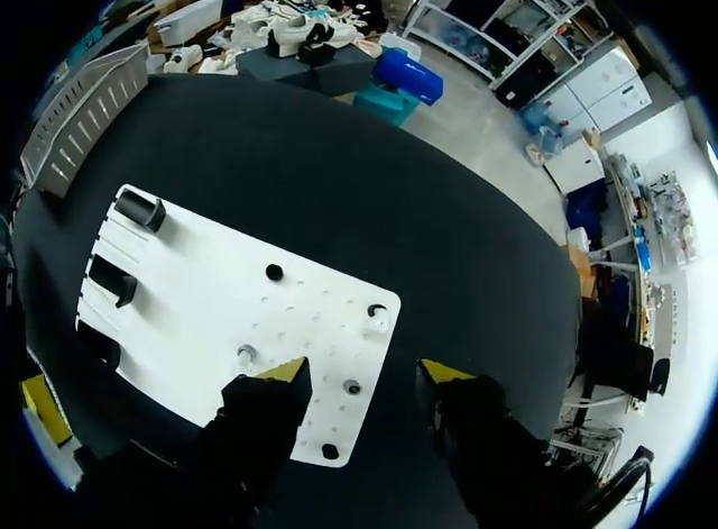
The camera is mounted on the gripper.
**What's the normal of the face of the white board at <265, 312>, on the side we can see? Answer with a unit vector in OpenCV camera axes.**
(0.26, -0.20, -0.94)

